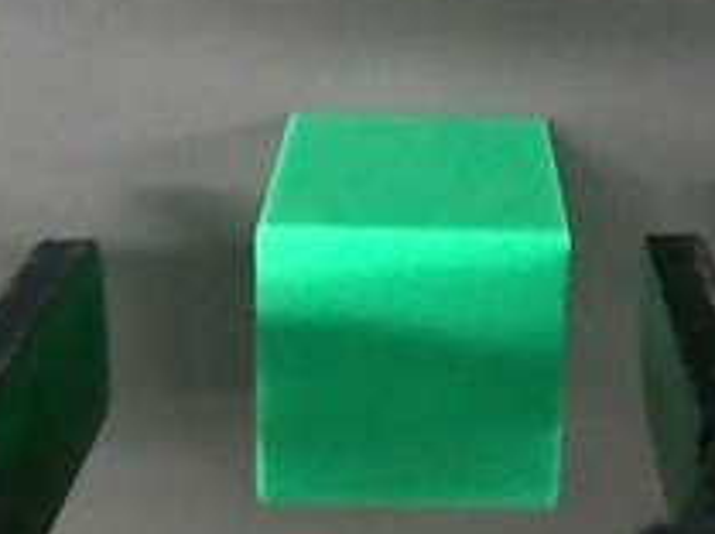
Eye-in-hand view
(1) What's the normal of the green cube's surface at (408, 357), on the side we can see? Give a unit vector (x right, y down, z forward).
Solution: x=-0.07, y=0.44, z=-0.89
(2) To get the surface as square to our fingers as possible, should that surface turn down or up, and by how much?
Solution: Turn it up by 4 degrees
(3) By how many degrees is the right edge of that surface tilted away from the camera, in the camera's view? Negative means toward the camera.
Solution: -2
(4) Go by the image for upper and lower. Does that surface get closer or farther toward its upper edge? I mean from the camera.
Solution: Closer
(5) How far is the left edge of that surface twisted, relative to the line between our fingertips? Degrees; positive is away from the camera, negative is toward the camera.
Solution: 0
